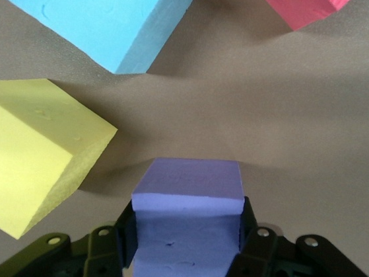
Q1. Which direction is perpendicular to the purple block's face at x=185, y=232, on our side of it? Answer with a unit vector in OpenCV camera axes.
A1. [-0.09, 0.26, -0.96]

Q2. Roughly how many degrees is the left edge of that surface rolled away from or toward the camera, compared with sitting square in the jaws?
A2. Away by 1°.

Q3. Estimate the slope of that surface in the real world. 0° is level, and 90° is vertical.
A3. 1°.

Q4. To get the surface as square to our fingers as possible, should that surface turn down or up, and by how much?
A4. Turn it up by 6°.

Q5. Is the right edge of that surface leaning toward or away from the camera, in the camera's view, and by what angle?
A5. Toward by 6°.

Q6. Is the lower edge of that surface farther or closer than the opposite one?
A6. Farther.

